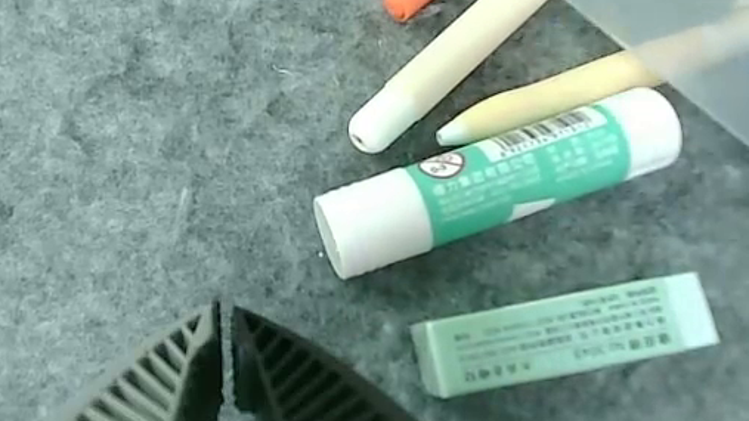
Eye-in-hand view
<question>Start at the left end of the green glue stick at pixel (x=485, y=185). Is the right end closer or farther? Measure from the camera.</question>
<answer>Farther</answer>
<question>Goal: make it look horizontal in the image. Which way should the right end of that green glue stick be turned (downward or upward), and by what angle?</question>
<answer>Turn it down by 19 degrees</answer>
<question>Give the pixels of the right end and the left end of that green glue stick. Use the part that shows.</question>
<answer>(x=677, y=118) and (x=322, y=242)</answer>
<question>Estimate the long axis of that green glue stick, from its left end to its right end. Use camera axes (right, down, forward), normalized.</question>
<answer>[0.92, -0.32, 0.21]</answer>
